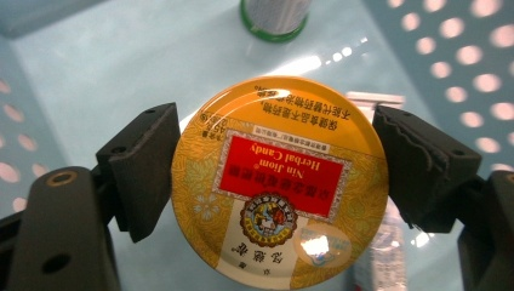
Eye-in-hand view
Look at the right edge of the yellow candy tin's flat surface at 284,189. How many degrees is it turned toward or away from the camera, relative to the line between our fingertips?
Away by 1 degree.

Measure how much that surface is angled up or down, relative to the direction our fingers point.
Up by 21 degrees.

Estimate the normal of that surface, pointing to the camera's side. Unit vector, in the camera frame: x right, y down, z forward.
[0.02, -0.07, -1.00]

